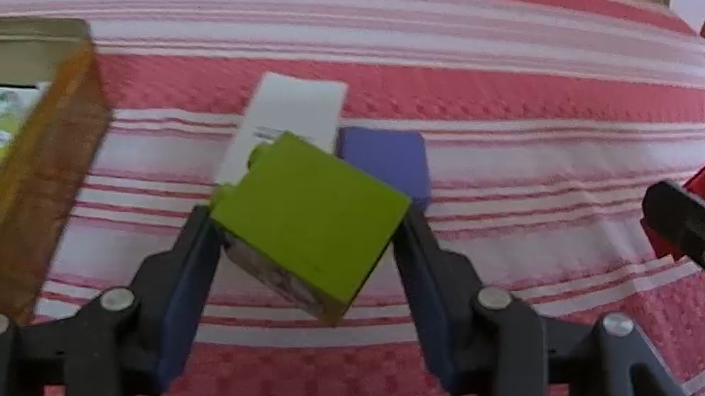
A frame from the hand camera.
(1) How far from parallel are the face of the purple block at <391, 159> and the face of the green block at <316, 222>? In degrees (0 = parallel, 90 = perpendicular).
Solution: 12 degrees
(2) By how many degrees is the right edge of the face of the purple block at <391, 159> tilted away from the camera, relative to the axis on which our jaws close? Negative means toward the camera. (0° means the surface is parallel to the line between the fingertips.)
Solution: 5
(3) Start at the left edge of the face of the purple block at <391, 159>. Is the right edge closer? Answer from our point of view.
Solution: No
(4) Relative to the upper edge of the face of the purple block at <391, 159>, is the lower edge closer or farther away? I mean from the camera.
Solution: Closer
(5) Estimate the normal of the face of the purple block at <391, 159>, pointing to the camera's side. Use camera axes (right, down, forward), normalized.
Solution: x=0.17, y=-0.61, z=-0.77
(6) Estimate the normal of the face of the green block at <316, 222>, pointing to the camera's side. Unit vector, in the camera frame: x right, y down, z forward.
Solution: x=0.11, y=-0.45, z=-0.89
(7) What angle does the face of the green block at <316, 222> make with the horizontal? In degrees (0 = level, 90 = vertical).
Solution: 11 degrees
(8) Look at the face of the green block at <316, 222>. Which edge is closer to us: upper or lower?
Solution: Lower
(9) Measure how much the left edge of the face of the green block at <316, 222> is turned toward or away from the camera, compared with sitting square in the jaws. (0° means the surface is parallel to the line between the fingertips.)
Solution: 0 degrees
